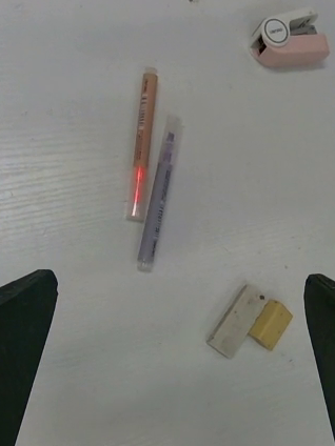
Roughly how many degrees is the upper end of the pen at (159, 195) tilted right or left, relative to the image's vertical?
12° right.
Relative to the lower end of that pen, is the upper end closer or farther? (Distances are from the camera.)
Farther.
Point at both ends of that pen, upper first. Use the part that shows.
(175, 117) and (143, 271)
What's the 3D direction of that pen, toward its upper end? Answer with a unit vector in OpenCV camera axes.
[0.19, -0.95, 0.24]
